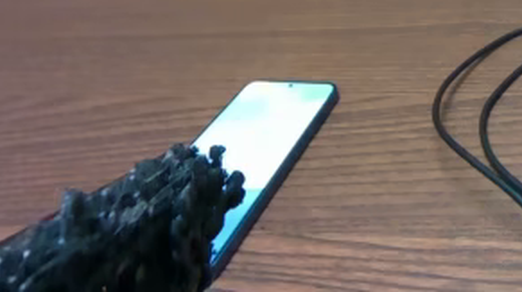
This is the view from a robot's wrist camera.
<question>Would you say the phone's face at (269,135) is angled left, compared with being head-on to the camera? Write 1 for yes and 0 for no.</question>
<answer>1</answer>
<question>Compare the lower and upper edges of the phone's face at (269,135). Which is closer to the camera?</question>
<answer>Lower.</answer>
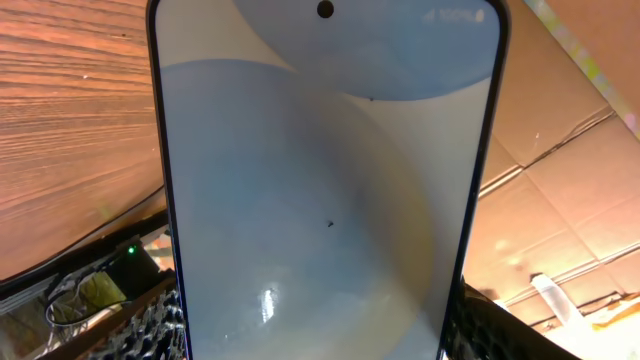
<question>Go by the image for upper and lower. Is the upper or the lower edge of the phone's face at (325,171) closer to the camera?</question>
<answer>Upper.</answer>
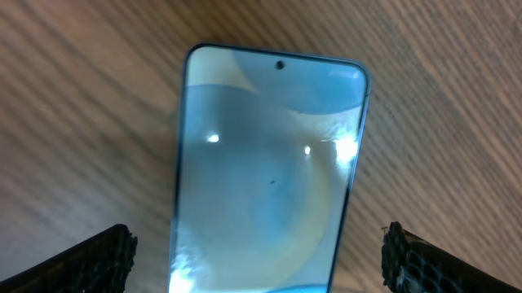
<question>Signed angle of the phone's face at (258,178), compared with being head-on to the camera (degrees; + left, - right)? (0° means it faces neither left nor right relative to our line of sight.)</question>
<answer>-2</answer>
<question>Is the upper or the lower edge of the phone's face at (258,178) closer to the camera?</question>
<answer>Upper.</answer>
